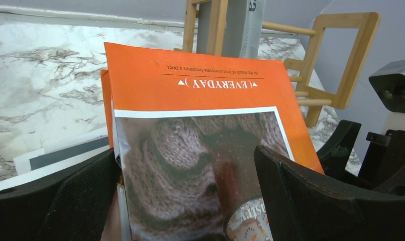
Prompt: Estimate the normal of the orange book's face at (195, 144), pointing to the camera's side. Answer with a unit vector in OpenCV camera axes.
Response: (0.46, -0.35, -0.81)

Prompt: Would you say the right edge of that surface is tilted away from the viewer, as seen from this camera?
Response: yes

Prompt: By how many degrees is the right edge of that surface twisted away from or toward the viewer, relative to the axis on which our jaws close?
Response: away from the viewer by 26°

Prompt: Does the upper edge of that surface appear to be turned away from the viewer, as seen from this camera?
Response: yes

